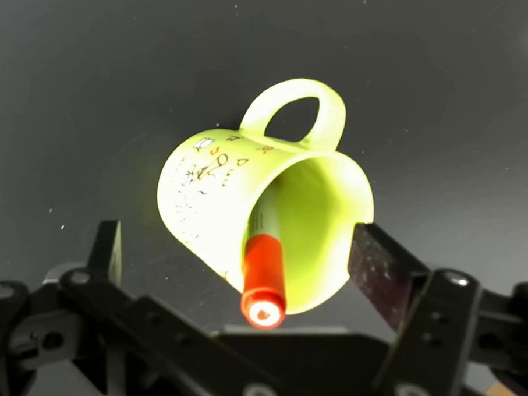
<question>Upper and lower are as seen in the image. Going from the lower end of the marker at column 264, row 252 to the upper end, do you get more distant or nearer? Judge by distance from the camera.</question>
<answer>more distant</answer>
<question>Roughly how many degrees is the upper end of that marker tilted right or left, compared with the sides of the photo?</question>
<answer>right by 3 degrees</answer>
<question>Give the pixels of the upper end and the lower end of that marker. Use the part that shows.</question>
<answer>column 268, row 180 and column 259, row 328</answer>
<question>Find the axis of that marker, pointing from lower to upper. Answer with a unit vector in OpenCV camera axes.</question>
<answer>[0.03, -0.45, 0.89]</answer>
